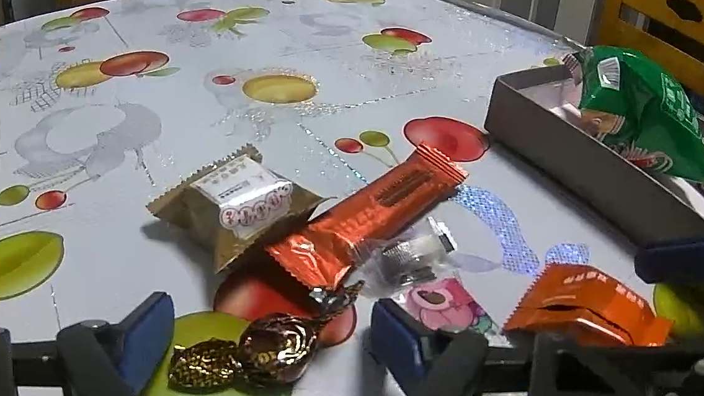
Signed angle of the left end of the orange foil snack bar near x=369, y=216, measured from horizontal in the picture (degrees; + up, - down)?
-36
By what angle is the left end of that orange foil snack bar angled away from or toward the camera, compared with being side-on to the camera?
toward the camera by 43°
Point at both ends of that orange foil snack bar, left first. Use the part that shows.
x=284, y=276 and x=453, y=155
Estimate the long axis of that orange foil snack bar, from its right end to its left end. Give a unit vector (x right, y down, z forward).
(-0.64, 0.42, -0.64)
